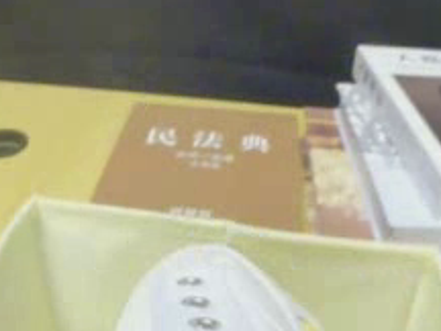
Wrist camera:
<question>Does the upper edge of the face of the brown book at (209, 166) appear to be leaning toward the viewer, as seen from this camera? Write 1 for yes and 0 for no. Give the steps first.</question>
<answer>Normal (right, down, forward): x=0.01, y=-0.85, z=-0.52
Result: 0</answer>
